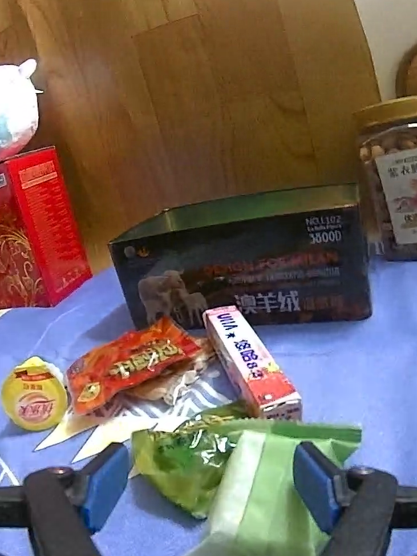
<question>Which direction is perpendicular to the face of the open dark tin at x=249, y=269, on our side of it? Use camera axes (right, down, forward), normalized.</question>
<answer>[-0.33, 0.36, -0.87]</answer>
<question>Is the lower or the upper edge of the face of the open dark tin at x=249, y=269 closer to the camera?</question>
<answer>Upper</answer>
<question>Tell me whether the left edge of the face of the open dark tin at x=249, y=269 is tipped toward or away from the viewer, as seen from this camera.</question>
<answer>Away</answer>
